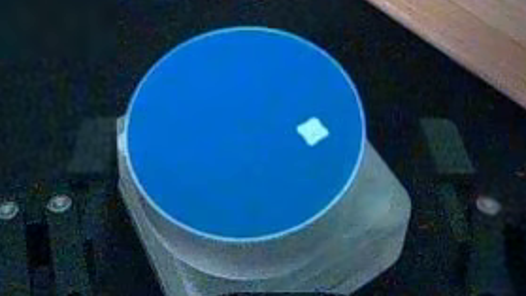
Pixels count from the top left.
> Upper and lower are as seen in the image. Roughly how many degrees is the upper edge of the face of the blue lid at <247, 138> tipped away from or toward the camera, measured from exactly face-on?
29° away from the camera.
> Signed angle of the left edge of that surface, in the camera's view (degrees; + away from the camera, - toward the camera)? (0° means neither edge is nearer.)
4
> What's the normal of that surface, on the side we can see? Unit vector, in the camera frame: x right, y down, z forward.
x=-0.05, y=-0.47, z=-0.88
